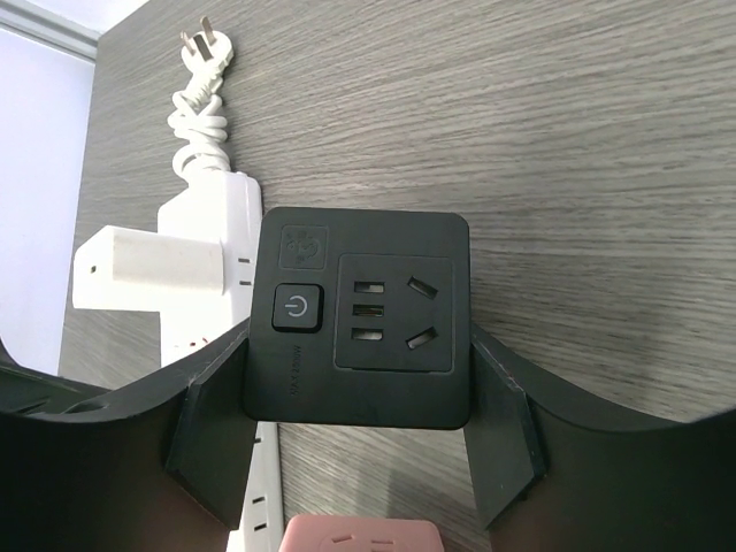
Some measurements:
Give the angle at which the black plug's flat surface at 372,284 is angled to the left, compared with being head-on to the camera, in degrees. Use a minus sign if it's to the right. 1
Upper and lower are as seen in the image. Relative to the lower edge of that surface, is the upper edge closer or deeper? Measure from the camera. Deeper
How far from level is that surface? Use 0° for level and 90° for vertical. 41°
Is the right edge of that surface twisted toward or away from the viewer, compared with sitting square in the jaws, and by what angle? 1° toward
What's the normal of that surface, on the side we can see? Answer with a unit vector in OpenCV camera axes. (-0.02, -0.24, -0.97)
